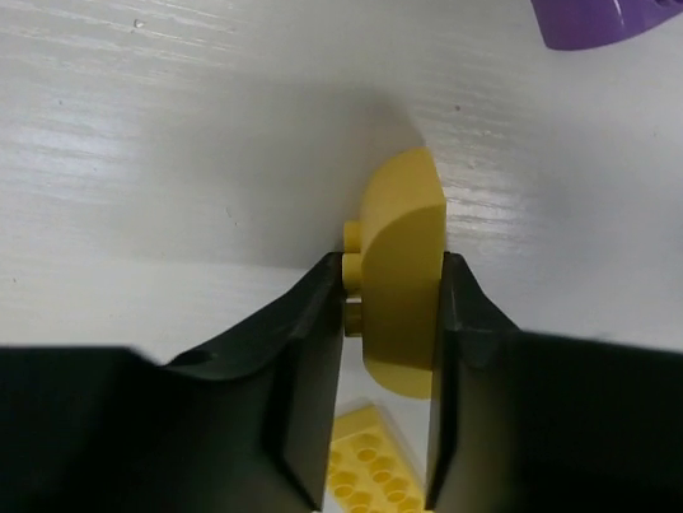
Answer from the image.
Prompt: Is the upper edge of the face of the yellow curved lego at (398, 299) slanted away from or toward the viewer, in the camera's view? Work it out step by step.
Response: Normal (right, down, forward): (-0.05, 0.51, -0.86)
Result: Toward the viewer

